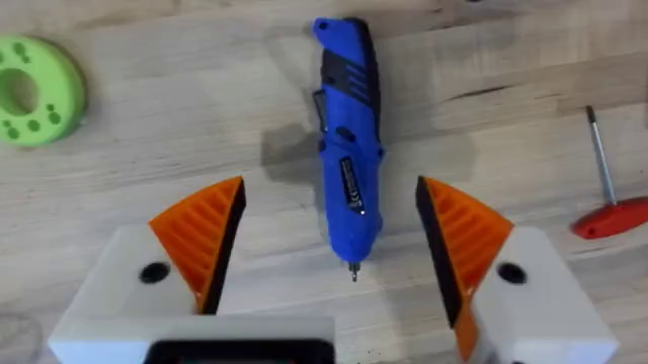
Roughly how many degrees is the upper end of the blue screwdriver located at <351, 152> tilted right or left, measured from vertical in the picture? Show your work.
Ends: upper <346, 16>; lower <355, 281>
Result: left by 2°
